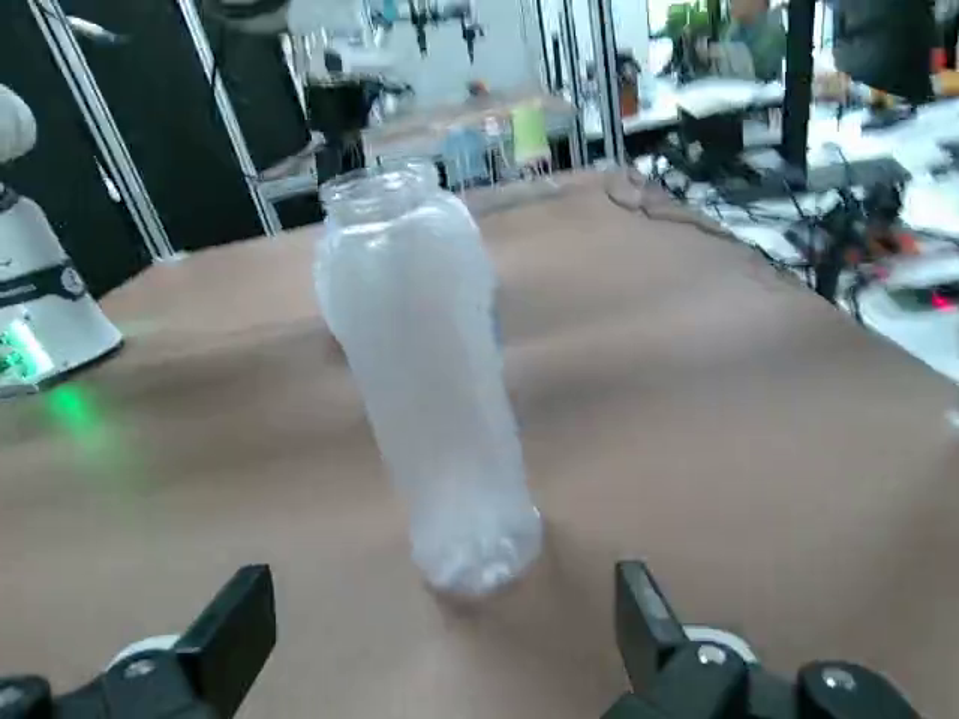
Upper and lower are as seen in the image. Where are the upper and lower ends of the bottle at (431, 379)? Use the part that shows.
(376, 166) and (486, 594)
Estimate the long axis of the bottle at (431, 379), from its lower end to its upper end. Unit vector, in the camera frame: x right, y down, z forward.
x=-0.18, y=-0.87, z=-0.46
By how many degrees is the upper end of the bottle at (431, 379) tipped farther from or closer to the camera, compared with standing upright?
closer by 1°
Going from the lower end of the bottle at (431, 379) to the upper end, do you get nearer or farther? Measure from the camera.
nearer
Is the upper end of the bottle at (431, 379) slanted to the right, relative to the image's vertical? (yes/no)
no
